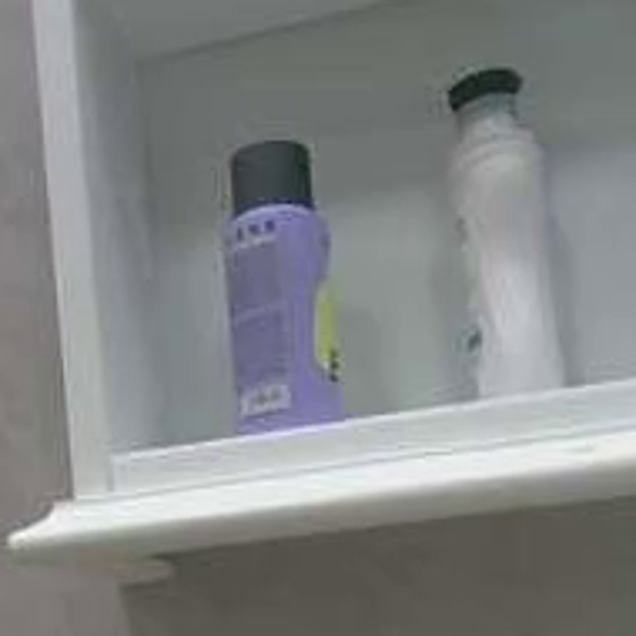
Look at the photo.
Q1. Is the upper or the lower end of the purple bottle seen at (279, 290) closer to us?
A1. the lower end

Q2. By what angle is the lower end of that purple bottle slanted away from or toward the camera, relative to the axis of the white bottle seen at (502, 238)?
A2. 1° toward the camera

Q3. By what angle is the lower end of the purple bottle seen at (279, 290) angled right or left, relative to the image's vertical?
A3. 4° right

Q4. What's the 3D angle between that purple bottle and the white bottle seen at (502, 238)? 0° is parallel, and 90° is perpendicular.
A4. 2°

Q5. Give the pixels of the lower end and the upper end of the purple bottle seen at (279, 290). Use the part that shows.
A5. (290, 428) and (267, 141)

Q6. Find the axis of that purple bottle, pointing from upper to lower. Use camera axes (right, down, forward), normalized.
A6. (0.09, 0.94, -0.33)

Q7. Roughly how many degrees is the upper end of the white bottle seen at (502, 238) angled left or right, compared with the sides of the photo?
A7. 6° left

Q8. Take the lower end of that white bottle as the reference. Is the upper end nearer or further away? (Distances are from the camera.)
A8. further away

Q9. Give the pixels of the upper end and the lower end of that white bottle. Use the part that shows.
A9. (484, 70) and (520, 394)

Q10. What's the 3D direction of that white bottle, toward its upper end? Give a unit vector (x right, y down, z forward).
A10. (-0.13, -0.94, 0.31)

